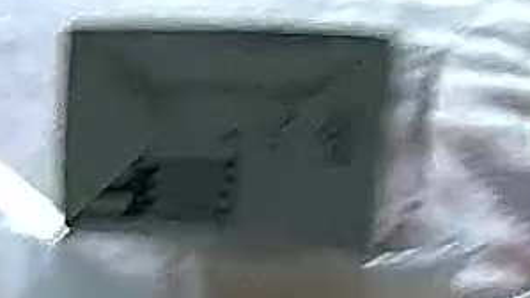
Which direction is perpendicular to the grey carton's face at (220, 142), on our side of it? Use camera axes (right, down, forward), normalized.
[-0.21, 0.03, -0.98]
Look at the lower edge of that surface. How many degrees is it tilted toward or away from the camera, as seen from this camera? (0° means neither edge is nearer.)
2° away from the camera
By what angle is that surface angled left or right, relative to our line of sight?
15° left
